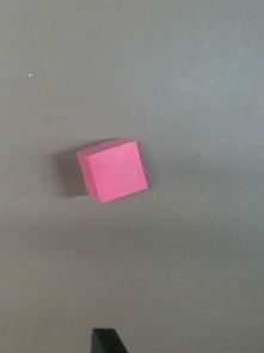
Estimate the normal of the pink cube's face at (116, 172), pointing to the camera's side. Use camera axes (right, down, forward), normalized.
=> (0.31, 0.14, -0.94)
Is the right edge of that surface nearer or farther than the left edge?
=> Farther.
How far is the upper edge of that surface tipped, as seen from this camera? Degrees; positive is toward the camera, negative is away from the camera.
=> 8
